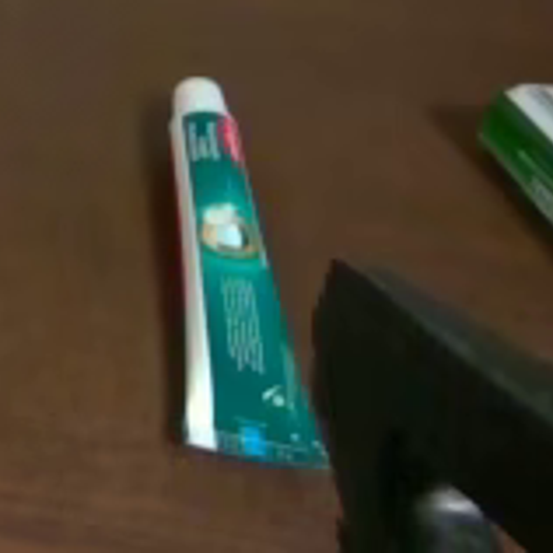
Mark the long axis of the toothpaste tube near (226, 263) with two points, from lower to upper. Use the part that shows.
(257, 466) and (196, 78)
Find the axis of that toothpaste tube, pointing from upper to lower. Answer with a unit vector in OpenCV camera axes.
[0.10, 0.76, -0.64]
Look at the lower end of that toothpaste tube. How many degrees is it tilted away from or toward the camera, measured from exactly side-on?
Toward the camera by 41 degrees.
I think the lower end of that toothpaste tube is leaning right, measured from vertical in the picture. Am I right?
Yes.
